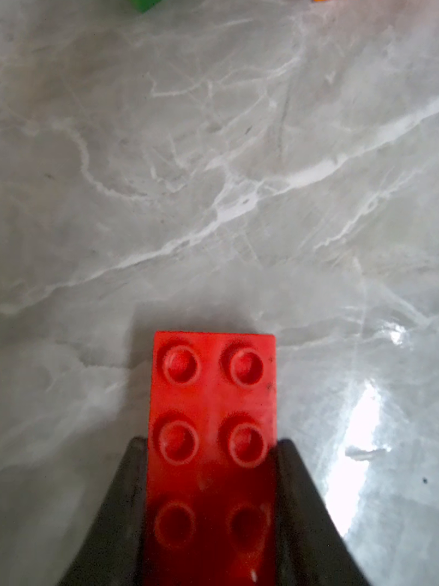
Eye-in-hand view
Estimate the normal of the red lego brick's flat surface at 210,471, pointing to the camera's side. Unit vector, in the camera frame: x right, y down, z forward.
(0.06, -0.21, -0.98)

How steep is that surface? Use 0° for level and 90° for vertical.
4°

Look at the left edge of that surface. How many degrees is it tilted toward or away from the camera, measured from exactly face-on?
2° toward the camera

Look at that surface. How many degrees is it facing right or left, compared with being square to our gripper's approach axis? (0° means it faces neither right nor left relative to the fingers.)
3° right

